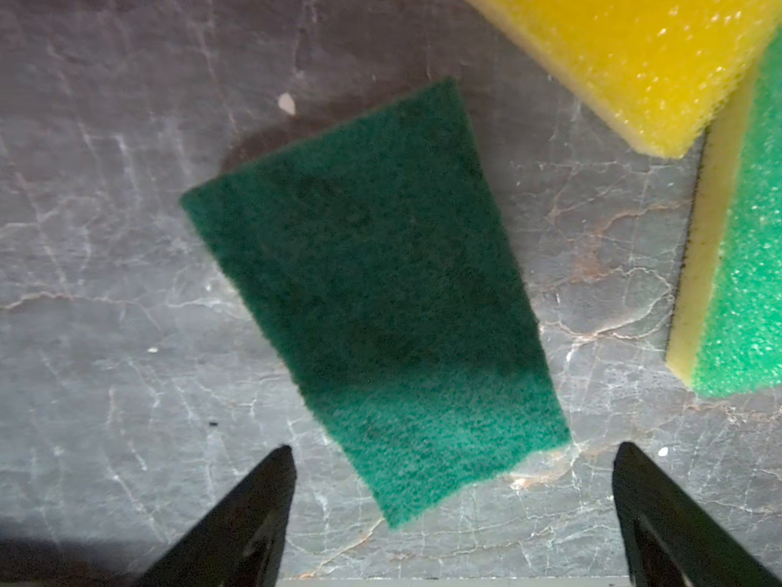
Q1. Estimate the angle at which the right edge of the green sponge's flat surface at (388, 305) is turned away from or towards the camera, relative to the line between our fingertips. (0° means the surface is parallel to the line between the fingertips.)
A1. 10 degrees away from the camera

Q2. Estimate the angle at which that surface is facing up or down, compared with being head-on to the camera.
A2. 25 degrees down

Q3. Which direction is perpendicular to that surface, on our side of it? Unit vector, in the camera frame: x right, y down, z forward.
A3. [0.03, 0.39, -0.92]

